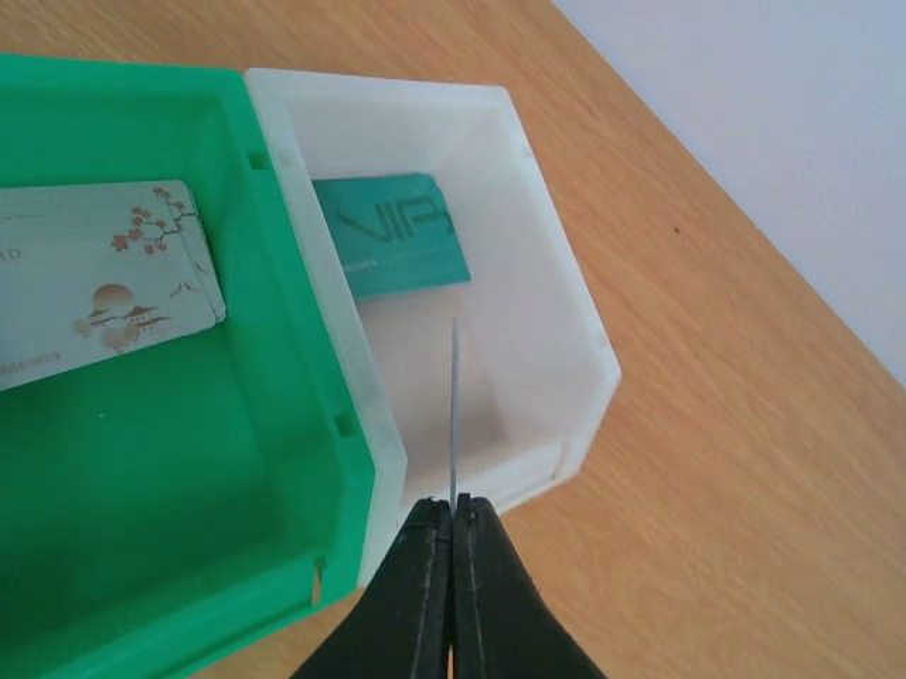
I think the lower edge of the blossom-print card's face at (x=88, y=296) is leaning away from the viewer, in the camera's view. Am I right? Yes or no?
no
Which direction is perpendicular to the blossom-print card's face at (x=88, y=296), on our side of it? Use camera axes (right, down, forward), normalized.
x=0.53, y=-0.28, z=-0.81
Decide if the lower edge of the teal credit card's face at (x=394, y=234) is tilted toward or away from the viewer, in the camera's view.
toward
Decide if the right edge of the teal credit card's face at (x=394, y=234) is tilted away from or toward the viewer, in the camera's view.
away
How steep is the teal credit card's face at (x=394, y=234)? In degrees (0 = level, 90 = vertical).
0 degrees
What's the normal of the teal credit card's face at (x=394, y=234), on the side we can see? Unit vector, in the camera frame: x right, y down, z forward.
x=0.51, y=-0.29, z=-0.81
